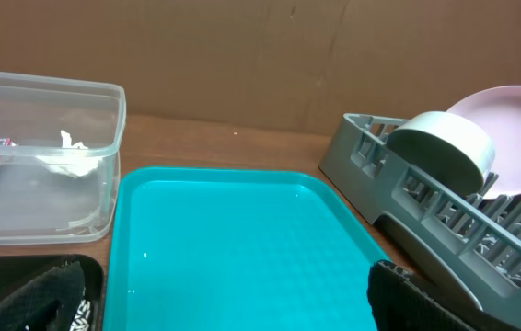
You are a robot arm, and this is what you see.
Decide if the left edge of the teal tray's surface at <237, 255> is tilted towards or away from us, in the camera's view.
towards
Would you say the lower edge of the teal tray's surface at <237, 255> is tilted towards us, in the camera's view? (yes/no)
yes
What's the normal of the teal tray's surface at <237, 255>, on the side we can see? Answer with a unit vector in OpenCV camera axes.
(0.26, -0.84, -0.48)
